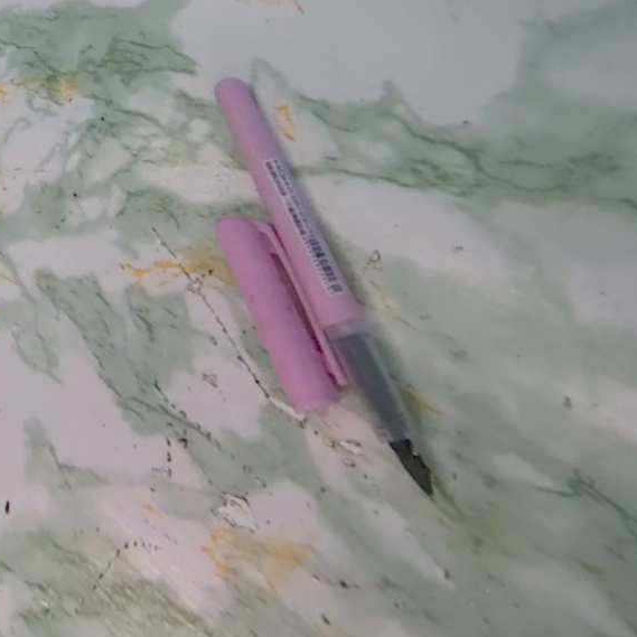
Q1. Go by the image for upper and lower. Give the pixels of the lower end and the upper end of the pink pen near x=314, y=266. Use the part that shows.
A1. x=423, y=495 and x=225, y=79

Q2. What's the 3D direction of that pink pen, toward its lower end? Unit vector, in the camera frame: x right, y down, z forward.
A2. x=0.34, y=0.94, z=-0.07

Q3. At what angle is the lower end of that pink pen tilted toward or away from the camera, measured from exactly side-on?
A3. 7 degrees toward the camera.

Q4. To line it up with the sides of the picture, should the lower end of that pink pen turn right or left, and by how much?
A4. Turn it 25 degrees left.

